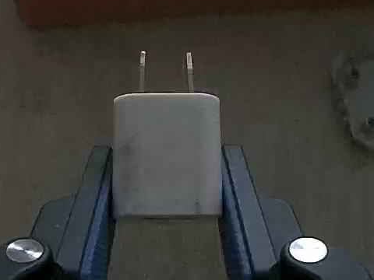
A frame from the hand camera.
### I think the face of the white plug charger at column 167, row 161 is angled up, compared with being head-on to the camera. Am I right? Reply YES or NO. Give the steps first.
Normal (right, down, forward): (-0.01, -0.21, -0.98)
Result: YES

